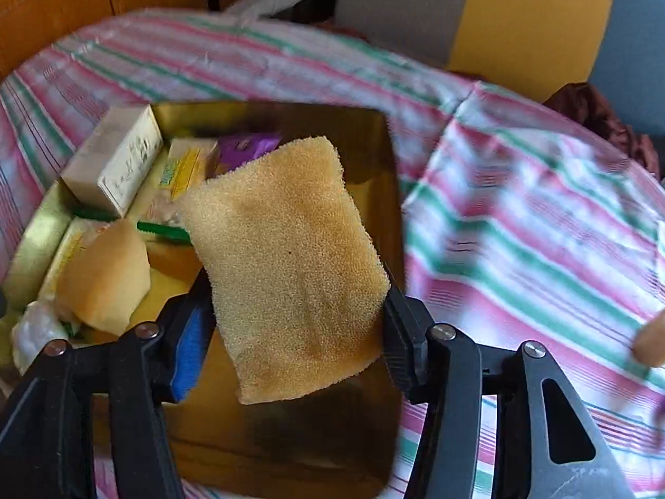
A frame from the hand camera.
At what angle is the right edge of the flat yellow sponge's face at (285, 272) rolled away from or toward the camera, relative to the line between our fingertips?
2° away

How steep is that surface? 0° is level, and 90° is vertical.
25°

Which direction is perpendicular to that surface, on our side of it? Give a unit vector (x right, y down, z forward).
[0.15, -0.04, -0.99]

